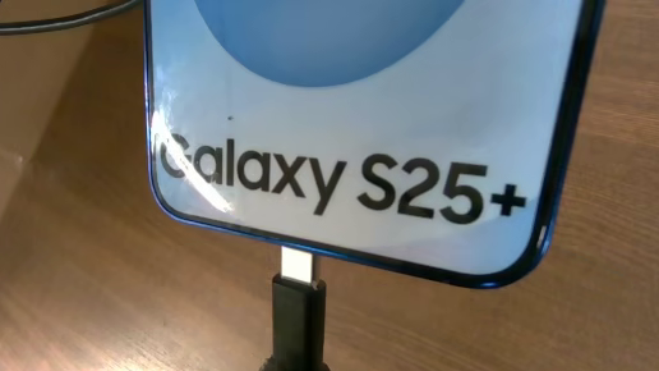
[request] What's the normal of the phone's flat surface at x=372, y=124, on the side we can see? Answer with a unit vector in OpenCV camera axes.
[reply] [-0.41, 0.08, -0.91]
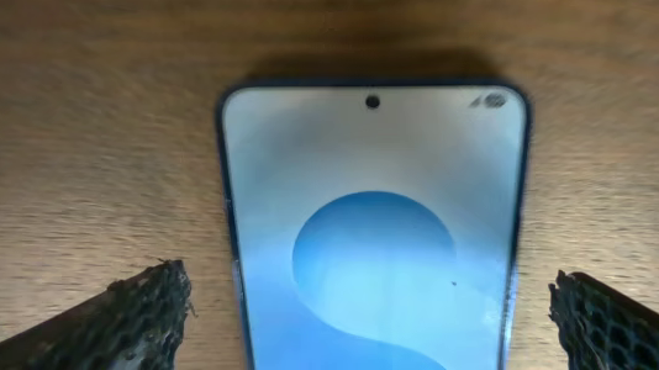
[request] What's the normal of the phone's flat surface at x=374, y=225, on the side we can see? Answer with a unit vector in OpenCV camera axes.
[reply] [-0.12, 0.37, -0.92]
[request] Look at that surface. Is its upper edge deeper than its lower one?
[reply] No.
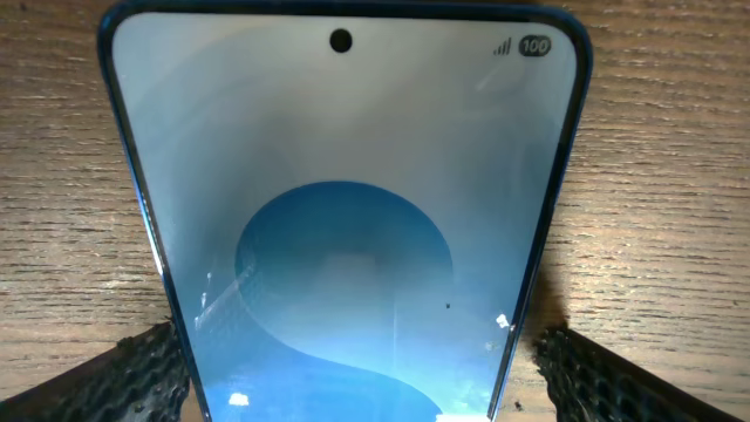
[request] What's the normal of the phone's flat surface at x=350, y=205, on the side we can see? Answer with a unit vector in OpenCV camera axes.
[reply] [0.00, 0.47, -0.89]
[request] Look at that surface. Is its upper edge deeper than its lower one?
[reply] No.
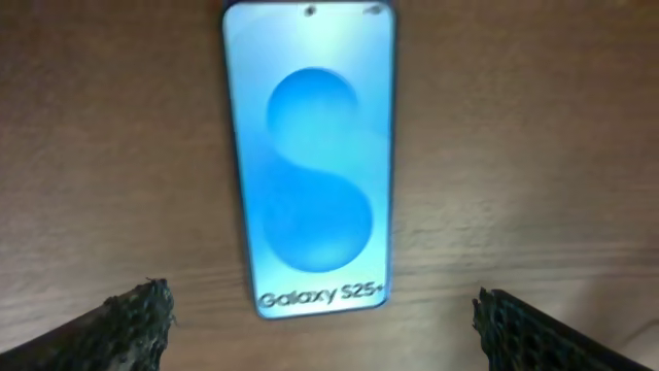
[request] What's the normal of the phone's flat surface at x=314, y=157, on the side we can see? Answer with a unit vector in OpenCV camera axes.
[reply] [0.13, 0.31, -0.94]
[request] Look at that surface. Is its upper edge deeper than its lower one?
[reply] No.
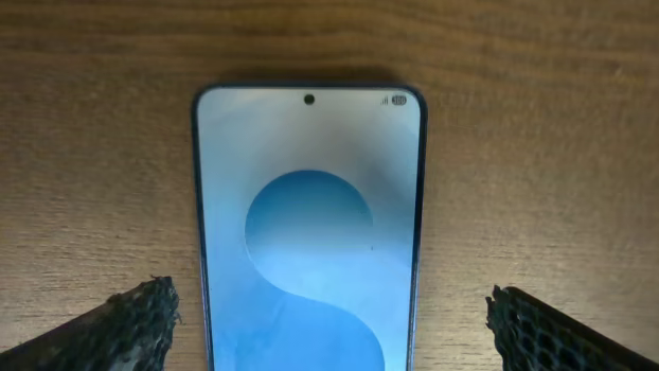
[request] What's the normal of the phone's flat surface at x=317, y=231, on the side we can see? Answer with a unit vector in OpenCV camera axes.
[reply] [-0.01, 0.19, -0.98]
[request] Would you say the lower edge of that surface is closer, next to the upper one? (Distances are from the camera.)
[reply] No.
